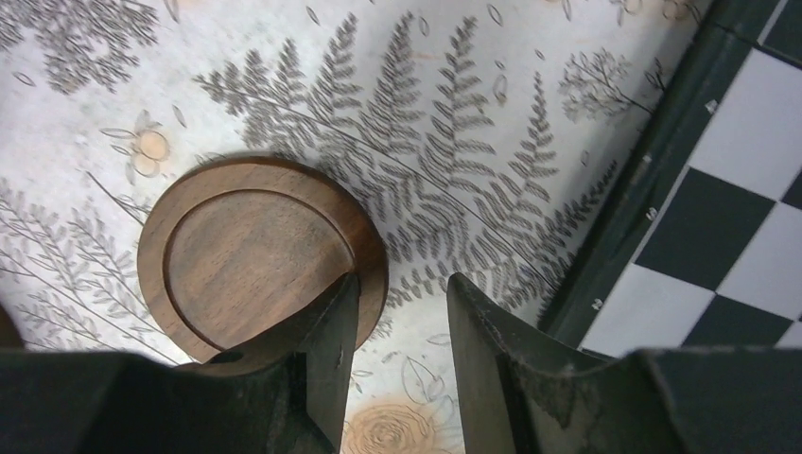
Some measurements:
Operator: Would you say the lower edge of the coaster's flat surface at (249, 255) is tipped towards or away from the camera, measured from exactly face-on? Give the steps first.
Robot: Normal (right, down, forward): x=0.02, y=0.33, z=-0.95
Result: Away from the camera
